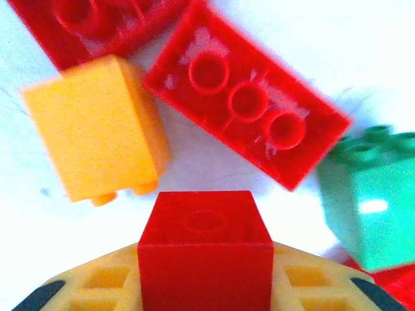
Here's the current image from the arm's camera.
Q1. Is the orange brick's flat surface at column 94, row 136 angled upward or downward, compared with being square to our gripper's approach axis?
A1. up

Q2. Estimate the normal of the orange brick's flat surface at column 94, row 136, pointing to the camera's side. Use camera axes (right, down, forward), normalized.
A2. x=-0.01, y=0.25, z=-0.97

